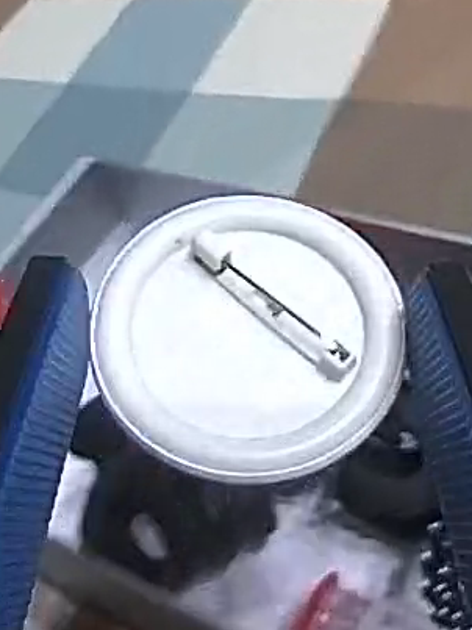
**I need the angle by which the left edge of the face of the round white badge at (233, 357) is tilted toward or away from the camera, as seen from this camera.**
4° away from the camera.

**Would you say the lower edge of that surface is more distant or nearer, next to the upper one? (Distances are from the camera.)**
Nearer.

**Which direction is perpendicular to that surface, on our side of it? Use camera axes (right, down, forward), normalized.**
[-0.07, -0.34, -0.94]

